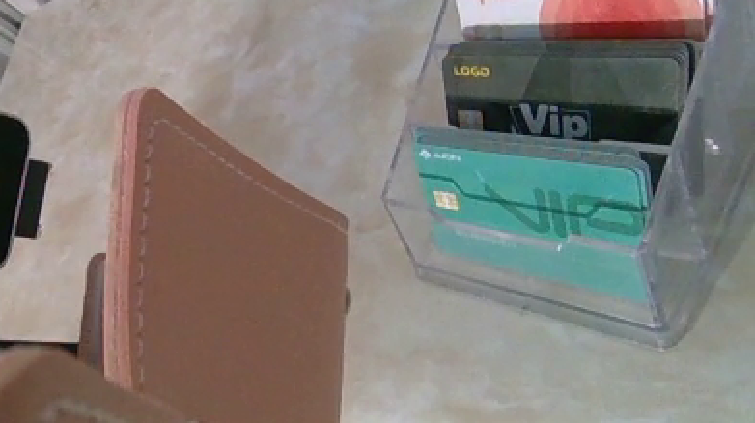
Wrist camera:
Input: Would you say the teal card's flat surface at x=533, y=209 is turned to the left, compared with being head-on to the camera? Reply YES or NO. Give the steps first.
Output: Normal (right, down, forward): x=-0.61, y=0.52, z=-0.59
Result: YES
